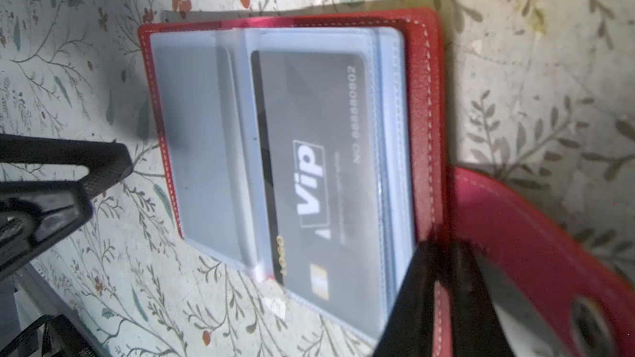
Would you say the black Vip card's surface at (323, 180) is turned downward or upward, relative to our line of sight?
down

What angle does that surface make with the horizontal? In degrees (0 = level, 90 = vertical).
2°

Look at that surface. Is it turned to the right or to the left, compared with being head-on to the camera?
left

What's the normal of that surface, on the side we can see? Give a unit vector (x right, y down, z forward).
(-0.73, 0.36, -0.58)

